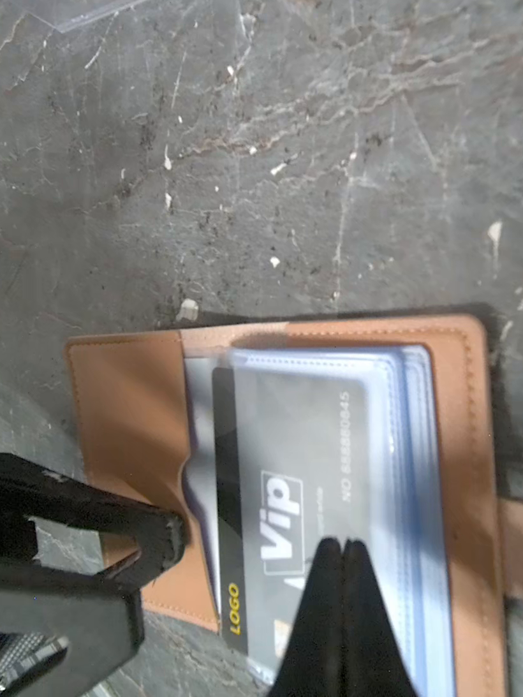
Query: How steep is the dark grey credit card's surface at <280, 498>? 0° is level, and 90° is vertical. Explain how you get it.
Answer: Normal (right, down, forward): (-0.69, 0.12, -0.72)
Up: (-0.68, 0.15, -0.72)
Result: 2°
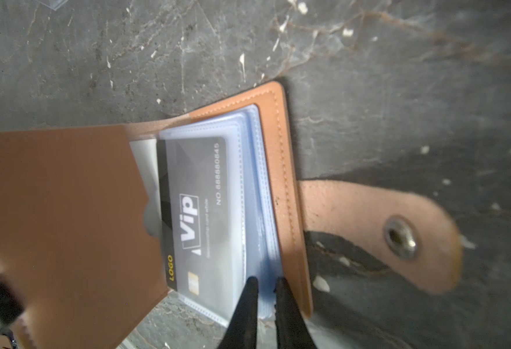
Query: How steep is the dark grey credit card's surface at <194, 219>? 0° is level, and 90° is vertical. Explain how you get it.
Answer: Normal (right, down, forward): (-0.51, 0.12, -0.85)
Up: (-0.51, 0.16, -0.84)
Result: 2°
